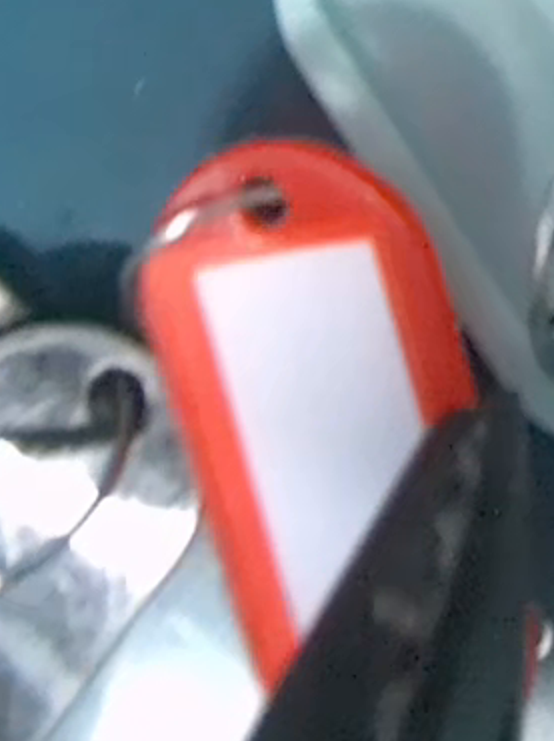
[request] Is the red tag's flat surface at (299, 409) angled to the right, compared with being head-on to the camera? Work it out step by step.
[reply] Normal (right, down, forward): [-0.22, 0.30, -0.93]
Result: no
